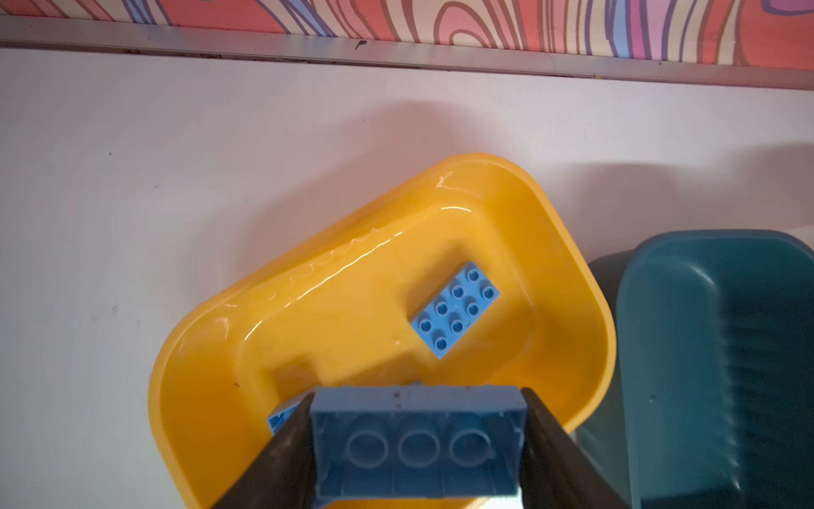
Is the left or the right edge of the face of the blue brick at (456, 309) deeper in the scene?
The right edge.

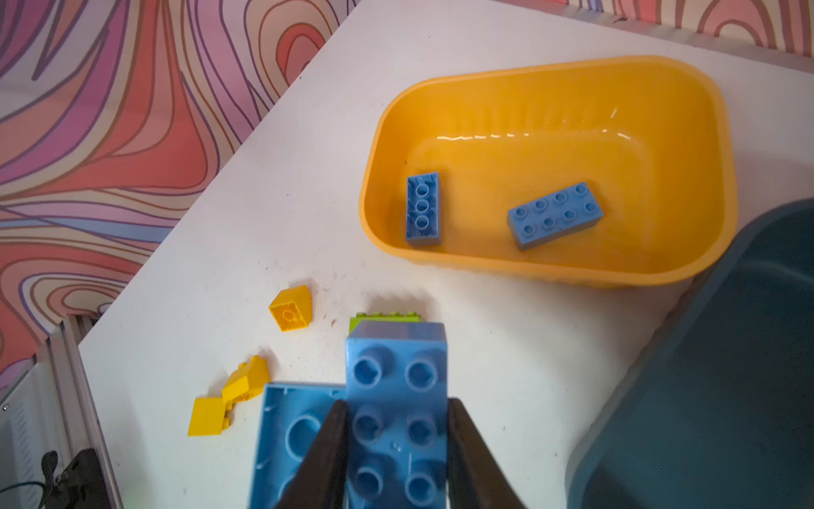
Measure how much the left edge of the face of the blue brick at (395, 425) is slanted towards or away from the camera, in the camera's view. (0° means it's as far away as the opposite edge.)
5 degrees away from the camera.

